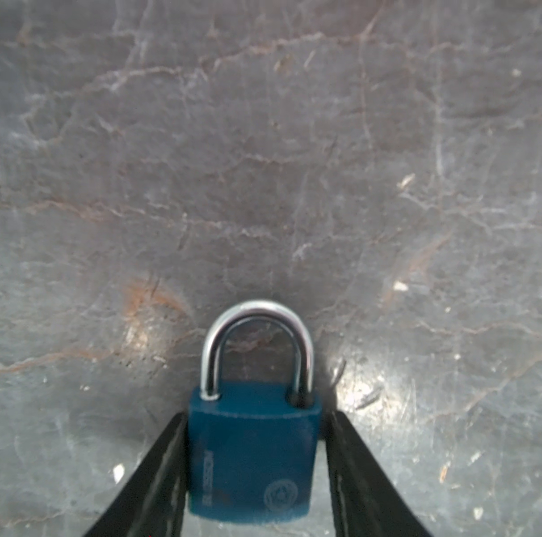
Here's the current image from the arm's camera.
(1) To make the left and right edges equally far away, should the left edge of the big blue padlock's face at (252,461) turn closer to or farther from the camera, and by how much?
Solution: turn it farther from the camera by 4°
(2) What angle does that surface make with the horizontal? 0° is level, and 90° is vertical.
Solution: 7°
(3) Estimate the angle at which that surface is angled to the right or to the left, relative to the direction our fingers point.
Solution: to the right by 4°
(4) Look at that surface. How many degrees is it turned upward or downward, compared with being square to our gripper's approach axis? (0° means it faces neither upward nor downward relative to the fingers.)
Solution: upward by 20°
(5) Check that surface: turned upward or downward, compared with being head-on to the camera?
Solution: downward
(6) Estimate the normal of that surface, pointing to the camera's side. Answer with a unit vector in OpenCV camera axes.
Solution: (0.12, 0.14, -0.98)
